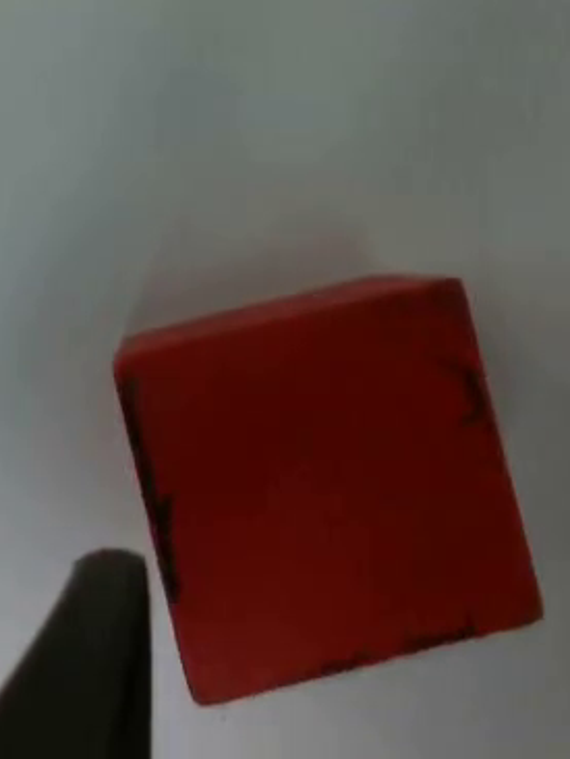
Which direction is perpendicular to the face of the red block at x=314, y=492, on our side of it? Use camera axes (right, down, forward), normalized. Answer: [0.10, 0.01, -0.99]
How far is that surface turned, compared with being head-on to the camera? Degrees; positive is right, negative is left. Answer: 7
